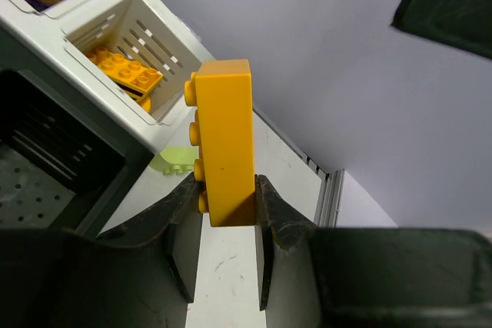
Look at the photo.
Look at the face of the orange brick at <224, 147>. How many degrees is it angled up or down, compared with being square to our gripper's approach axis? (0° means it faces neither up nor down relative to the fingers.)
up by 27°
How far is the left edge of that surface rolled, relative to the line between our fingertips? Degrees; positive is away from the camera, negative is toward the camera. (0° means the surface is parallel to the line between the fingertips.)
-2
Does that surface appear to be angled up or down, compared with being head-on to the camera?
down
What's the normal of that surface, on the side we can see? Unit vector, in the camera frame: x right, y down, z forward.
(0.04, 0.45, -0.89)
